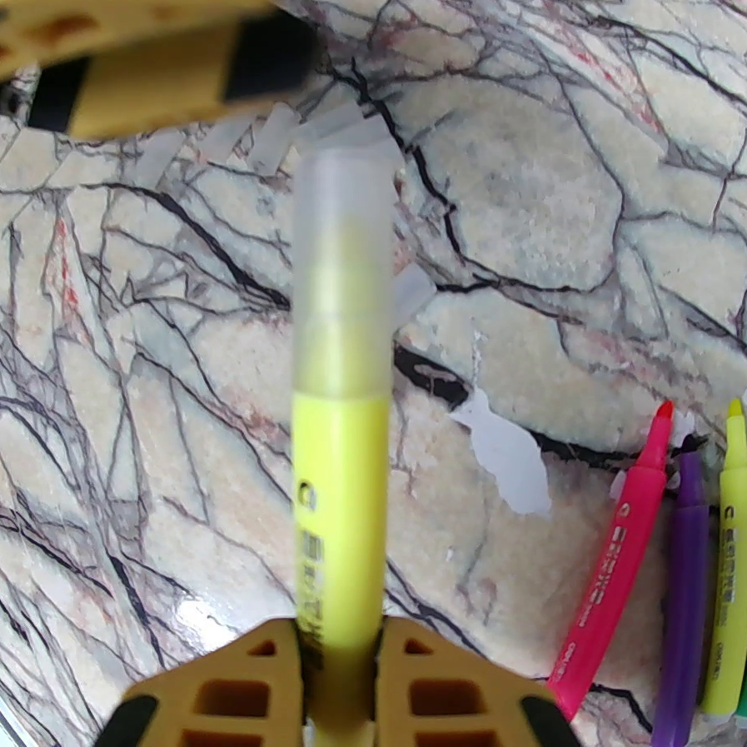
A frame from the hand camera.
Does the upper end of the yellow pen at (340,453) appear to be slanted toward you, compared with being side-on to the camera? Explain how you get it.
Ends: upper (343,149); lower (336,746)
Axis, lower to upper (right, down, forward): x=0.02, y=-0.99, z=-0.14
Result: Yes
